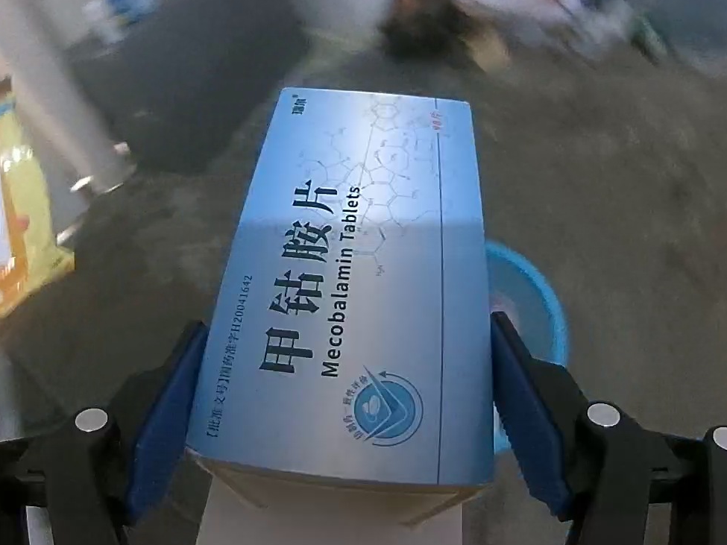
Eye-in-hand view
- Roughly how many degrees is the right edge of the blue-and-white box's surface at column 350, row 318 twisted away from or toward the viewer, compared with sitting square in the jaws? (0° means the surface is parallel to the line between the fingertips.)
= 0 degrees
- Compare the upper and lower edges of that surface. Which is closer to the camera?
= the lower edge
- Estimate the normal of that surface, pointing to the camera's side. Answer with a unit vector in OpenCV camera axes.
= (0.03, -0.48, -0.88)
